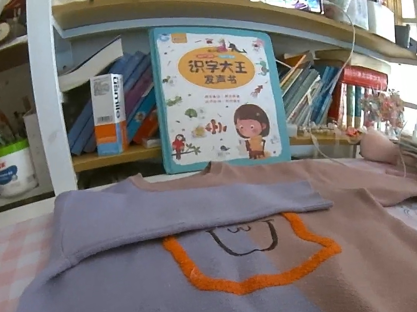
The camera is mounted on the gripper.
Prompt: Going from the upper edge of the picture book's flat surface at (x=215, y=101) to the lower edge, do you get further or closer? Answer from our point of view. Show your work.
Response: Normal (right, down, forward): x=0.30, y=-0.10, z=-0.95
Result: closer

